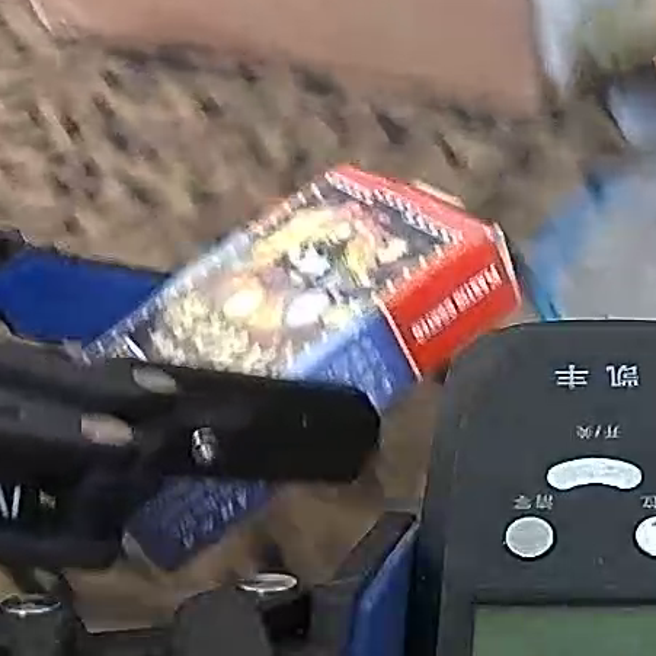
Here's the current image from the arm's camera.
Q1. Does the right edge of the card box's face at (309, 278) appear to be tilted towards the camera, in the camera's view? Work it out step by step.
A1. Normal (right, down, forward): (-0.36, -0.72, -0.59)
Result: Yes.

